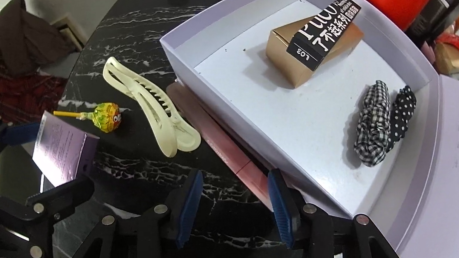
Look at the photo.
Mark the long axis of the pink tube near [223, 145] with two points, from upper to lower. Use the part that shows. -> [171, 83] and [277, 204]
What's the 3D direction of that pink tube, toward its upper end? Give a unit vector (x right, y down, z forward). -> x=-0.65, y=-0.72, z=0.25
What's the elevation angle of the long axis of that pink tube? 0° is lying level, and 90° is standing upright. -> 0°
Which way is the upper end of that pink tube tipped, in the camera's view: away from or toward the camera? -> Away
